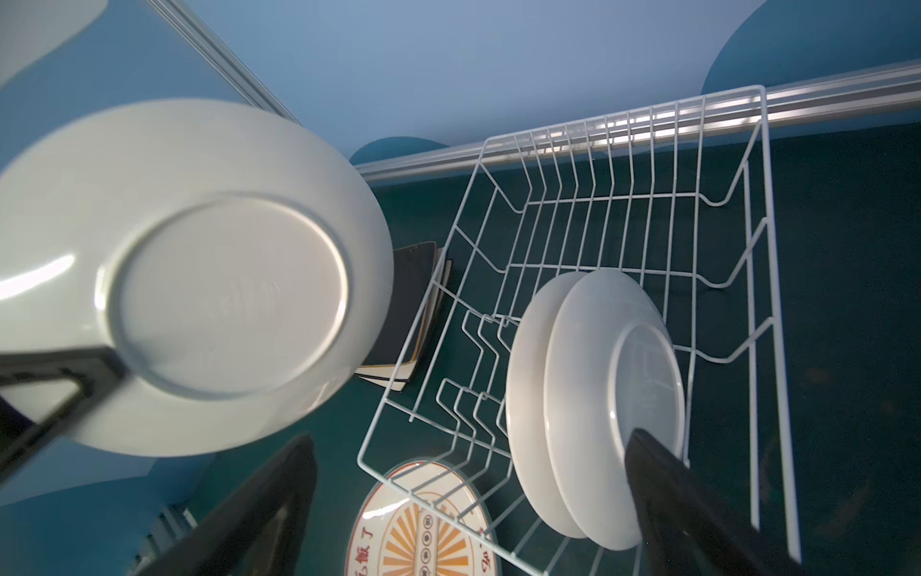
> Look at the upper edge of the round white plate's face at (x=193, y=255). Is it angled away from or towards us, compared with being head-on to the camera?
towards us
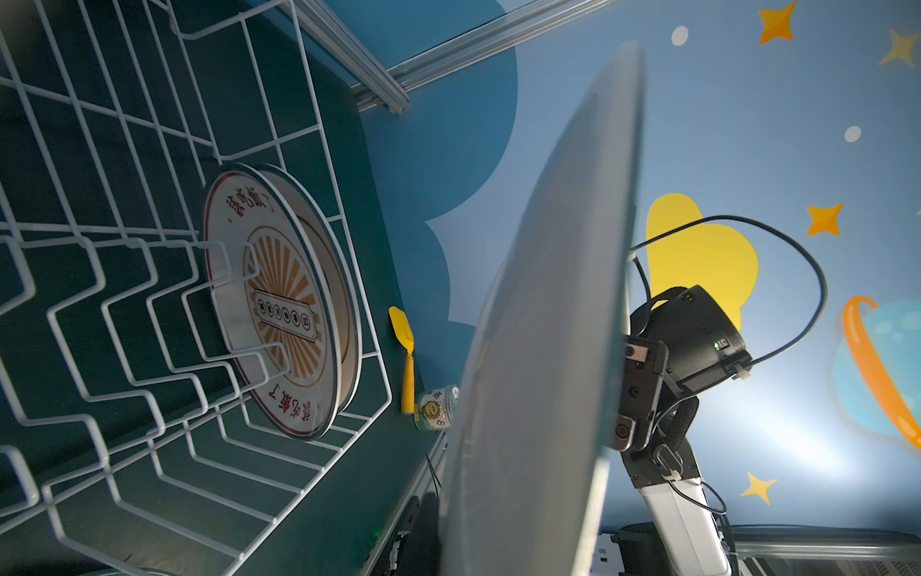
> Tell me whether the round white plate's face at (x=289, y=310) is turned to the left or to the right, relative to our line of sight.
to the left
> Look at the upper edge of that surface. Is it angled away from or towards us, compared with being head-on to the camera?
towards us
